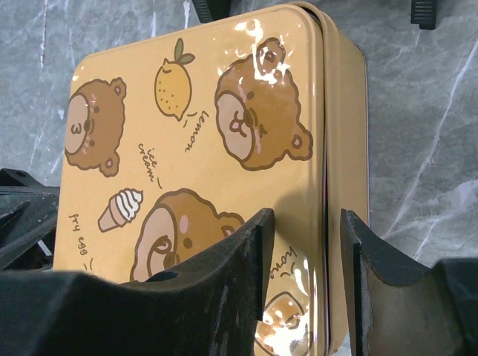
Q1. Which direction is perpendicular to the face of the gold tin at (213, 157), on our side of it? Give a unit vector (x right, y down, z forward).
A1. [-0.61, 0.01, -0.79]

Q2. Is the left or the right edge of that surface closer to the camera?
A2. right

